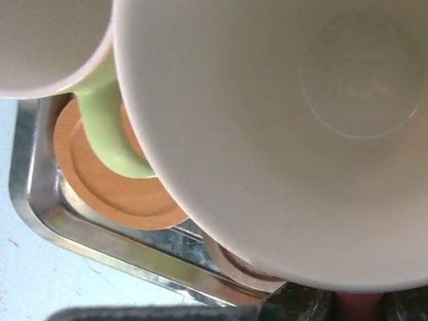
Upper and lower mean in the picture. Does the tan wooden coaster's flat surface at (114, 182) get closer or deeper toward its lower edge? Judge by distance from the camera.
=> deeper
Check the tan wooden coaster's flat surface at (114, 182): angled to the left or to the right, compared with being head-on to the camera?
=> left
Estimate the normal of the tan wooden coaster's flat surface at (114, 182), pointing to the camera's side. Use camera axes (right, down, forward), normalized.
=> [-0.34, 0.30, -0.89]
